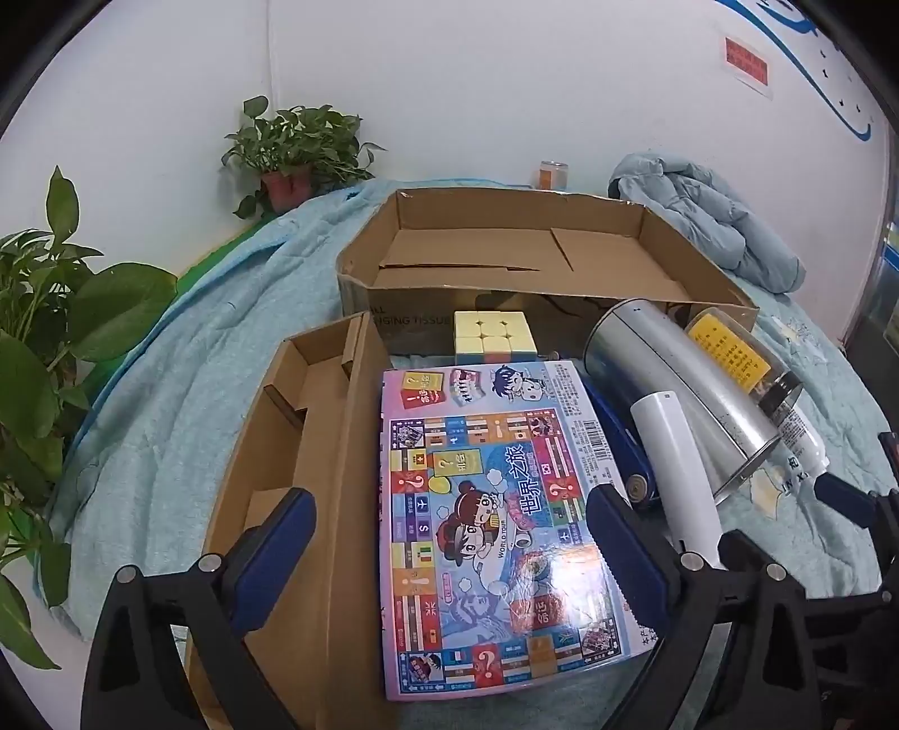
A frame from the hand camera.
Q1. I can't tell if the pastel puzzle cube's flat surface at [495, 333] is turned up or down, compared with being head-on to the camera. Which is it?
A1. up

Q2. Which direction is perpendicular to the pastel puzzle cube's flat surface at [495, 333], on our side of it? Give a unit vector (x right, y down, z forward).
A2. [-0.03, -0.75, -0.66]

